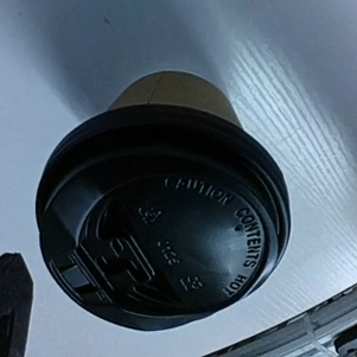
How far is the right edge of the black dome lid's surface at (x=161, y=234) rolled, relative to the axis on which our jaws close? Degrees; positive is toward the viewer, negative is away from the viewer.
0
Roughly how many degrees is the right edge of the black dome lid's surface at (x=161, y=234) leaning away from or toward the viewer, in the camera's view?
toward by 5 deg
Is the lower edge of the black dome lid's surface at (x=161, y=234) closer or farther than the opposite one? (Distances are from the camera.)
farther
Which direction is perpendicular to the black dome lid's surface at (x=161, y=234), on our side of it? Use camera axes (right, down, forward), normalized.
x=-0.04, y=0.49, z=-0.87
